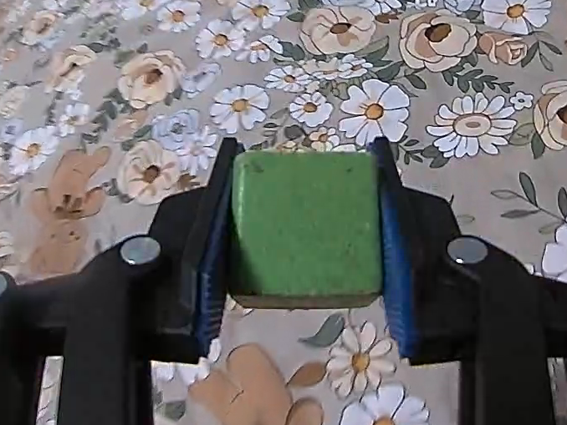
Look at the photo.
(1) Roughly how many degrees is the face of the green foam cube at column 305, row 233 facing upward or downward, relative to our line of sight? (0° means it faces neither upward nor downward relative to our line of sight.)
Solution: up by 11°
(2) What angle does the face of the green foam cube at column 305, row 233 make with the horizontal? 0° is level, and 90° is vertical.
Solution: 16°
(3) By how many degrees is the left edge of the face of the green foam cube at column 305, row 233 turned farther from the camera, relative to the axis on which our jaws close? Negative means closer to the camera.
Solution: 6
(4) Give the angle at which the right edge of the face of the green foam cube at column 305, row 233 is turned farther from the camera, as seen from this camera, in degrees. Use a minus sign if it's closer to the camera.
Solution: -6
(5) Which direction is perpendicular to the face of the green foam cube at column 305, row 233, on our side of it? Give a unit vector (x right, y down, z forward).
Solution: x=-0.14, y=-0.24, z=-0.96
